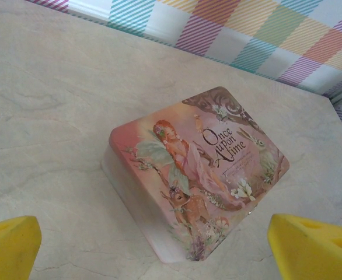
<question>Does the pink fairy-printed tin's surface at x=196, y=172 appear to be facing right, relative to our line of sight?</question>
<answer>yes</answer>
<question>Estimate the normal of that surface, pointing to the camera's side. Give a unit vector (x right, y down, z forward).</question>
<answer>[0.43, -0.49, -0.76]</answer>
